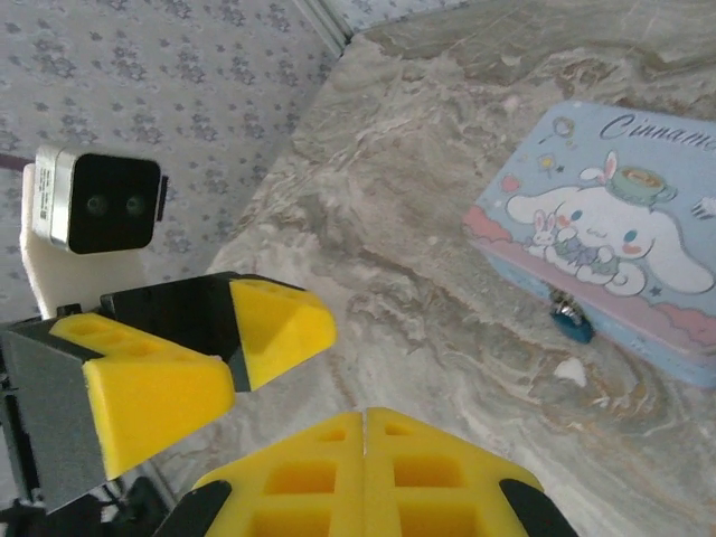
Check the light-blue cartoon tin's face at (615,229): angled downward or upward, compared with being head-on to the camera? Up
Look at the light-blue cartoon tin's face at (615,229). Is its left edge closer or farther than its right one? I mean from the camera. Farther
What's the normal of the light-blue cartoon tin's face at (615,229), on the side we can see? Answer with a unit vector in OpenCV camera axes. [-0.57, -0.45, -0.68]
